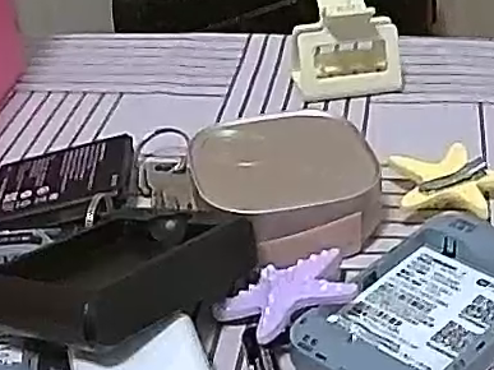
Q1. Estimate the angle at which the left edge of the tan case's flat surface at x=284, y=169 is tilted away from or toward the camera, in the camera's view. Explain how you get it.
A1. Normal (right, down, forward): x=-0.05, y=-0.85, z=-0.53
Result: 3 deg away.

